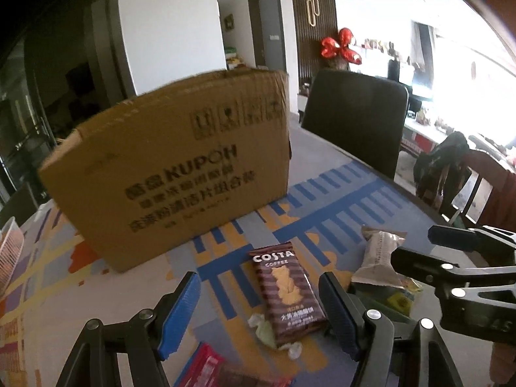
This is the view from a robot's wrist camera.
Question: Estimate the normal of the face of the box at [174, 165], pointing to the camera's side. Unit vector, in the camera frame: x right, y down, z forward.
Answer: (0.48, 0.56, -0.68)

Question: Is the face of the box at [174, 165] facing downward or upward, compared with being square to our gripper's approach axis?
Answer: Down.

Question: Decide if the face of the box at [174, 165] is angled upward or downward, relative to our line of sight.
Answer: Down.

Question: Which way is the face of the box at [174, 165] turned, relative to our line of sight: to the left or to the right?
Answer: Right.

